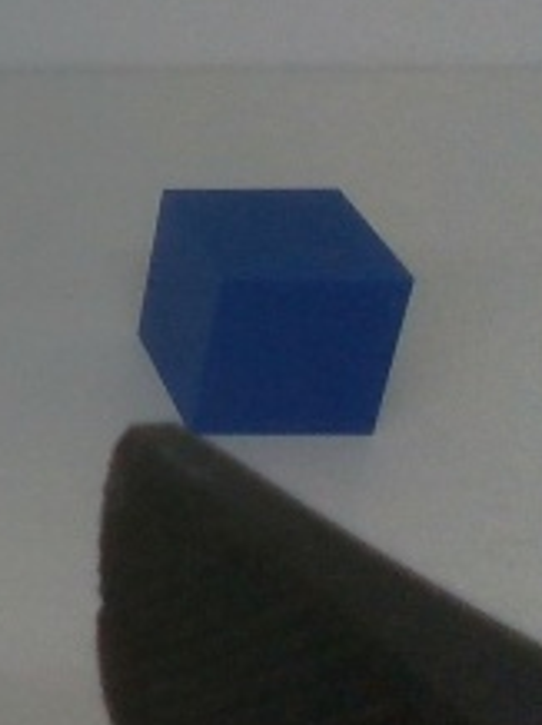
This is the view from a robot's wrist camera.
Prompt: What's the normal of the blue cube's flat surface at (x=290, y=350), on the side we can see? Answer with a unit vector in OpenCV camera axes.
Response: (0.30, 0.61, -0.73)

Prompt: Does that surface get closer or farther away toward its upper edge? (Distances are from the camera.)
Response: closer

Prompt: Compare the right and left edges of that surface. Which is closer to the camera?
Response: left

